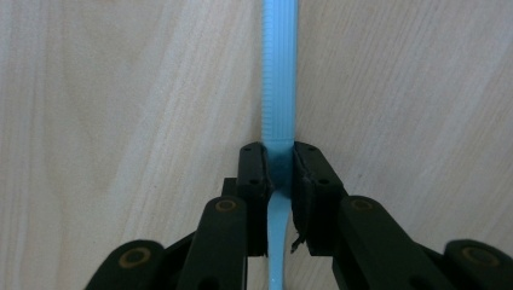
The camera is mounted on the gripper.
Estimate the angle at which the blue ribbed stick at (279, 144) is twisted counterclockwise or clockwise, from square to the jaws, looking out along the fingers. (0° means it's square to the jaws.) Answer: 0 degrees.
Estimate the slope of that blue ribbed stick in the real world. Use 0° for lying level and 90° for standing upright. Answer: 1 degree.
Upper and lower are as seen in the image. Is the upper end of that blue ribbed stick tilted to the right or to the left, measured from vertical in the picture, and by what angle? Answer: 1 degree to the right.
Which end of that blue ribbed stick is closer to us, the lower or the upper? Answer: The upper end.
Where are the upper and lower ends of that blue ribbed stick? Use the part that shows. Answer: (281, 0) and (276, 289)
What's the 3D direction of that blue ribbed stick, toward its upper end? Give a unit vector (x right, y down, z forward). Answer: x=-0.01, y=-0.97, z=-0.26
